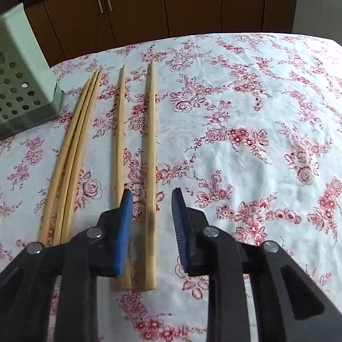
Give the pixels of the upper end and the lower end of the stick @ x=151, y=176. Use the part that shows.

x=152, y=62 and x=149, y=289

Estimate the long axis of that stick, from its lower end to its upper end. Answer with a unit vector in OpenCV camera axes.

[-0.04, -0.88, 0.48]

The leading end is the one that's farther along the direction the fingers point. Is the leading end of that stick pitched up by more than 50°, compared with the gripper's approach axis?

no

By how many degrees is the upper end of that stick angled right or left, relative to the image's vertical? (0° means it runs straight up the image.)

right by 1°

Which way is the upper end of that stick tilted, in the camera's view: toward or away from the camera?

away from the camera

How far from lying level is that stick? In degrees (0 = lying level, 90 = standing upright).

0°

